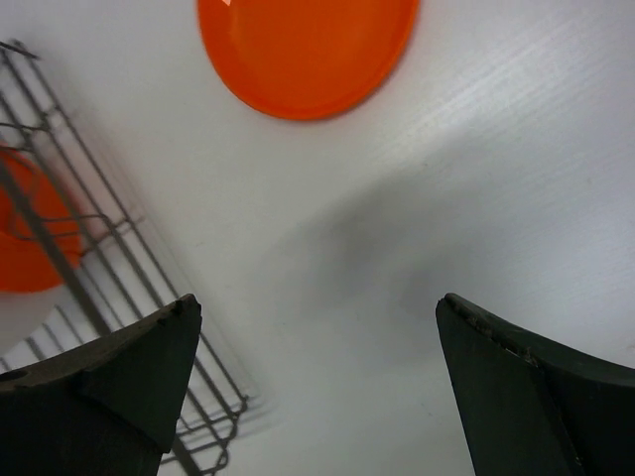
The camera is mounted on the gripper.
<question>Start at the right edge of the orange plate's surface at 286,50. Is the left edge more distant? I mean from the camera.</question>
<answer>yes</answer>
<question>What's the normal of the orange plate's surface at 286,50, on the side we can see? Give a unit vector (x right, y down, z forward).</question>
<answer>(-0.34, 0.19, -0.92)</answer>
